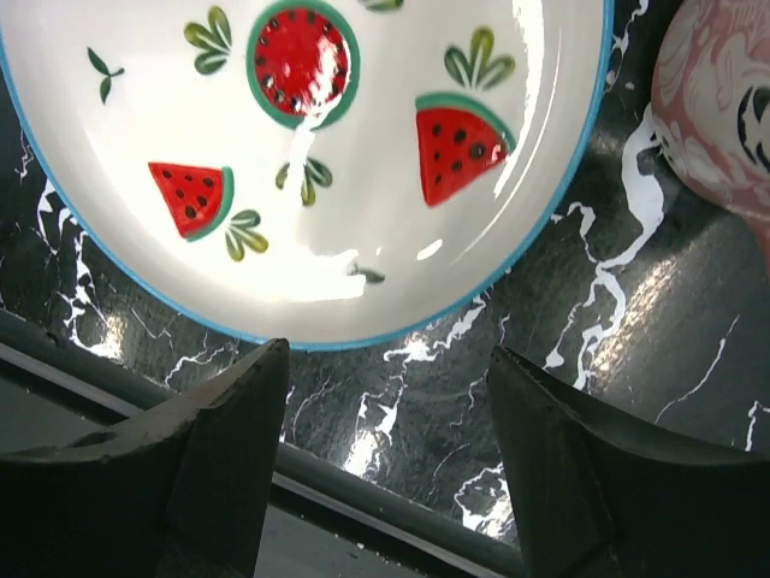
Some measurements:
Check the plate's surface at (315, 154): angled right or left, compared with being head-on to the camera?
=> left
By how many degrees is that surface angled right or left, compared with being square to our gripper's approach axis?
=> left by 11 degrees
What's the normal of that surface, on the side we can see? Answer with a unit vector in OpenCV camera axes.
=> (-0.18, 0.32, -0.93)
